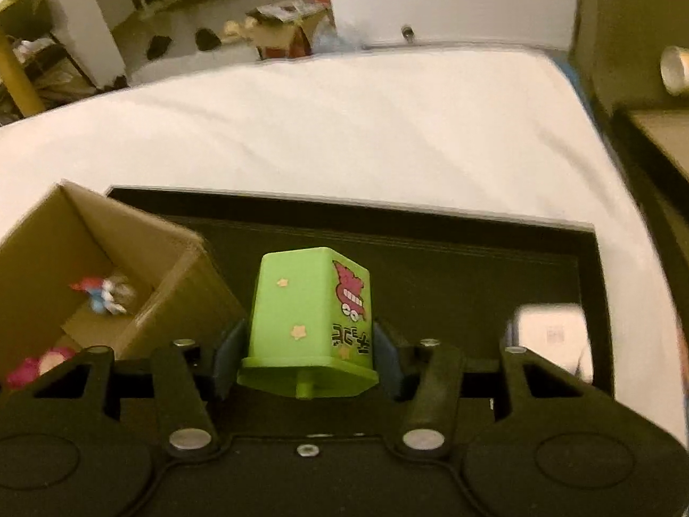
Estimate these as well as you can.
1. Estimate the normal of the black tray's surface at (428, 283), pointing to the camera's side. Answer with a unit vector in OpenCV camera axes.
[-0.15, -0.57, -0.81]
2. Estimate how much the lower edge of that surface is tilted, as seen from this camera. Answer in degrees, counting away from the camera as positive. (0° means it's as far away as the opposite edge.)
-31
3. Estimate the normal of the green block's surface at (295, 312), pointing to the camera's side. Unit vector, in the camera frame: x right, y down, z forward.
[-0.22, -0.61, -0.76]
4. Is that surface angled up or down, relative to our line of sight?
up
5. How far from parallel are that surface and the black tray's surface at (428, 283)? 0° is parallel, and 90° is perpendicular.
5°
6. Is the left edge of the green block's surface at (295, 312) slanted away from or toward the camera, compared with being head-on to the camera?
away
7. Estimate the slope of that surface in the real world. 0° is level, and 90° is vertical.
5°
